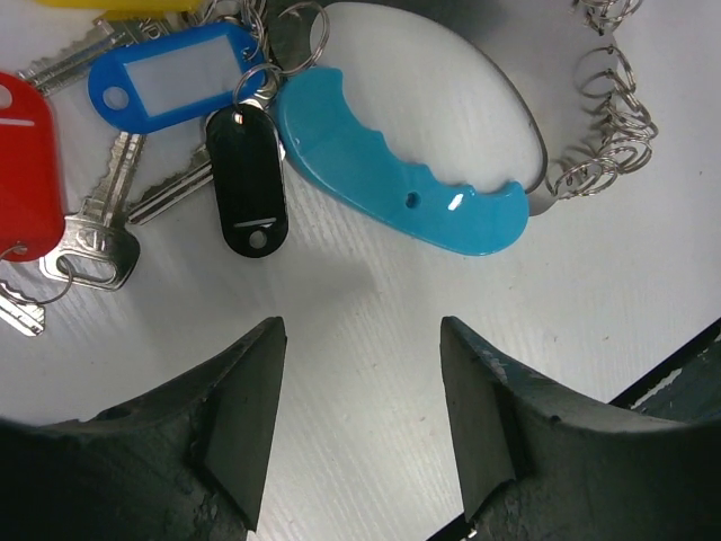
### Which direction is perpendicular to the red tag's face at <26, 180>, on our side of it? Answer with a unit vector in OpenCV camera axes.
(0.38, 0.23, -0.89)

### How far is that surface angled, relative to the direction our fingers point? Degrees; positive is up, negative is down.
36

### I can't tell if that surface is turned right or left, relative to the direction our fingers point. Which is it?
Right.

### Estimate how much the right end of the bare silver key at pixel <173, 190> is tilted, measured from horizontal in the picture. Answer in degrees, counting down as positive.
-35

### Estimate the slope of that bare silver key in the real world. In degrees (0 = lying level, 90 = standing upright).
2 degrees.

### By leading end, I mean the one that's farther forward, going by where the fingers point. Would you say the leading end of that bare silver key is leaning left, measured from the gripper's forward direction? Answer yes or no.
No.

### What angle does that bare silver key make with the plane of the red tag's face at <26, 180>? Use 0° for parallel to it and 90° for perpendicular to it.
2 degrees.

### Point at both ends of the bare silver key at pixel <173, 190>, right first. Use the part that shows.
<216, 160> and <127, 221>

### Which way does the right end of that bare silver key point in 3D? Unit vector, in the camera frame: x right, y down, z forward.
(0.75, -0.62, 0.21)

